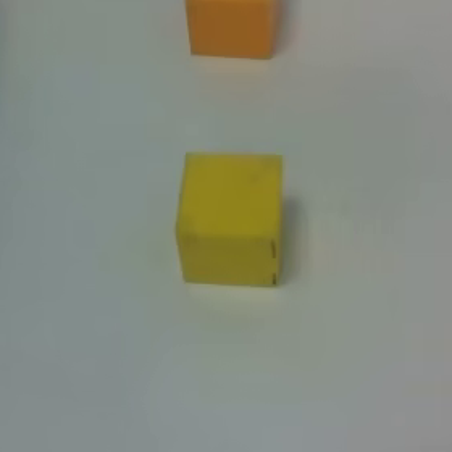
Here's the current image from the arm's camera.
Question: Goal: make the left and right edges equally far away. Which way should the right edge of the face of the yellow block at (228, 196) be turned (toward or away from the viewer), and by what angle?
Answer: Turn it 2° away from the viewer.

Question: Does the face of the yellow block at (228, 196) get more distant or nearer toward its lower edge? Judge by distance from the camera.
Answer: Nearer.

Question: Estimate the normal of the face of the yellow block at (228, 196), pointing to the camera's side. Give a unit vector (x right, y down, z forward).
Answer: (-0.03, -0.54, -0.84)

